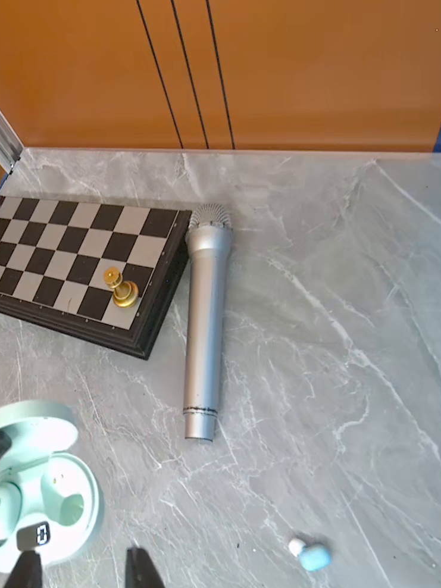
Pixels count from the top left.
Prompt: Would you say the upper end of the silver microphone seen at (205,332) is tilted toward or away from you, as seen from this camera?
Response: away

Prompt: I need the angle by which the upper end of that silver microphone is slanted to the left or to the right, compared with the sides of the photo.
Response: right by 3°

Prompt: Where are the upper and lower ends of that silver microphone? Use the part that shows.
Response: (211,223) and (199,440)

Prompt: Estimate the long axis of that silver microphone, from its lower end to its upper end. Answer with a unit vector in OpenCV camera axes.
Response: (0.03, -0.89, 0.45)

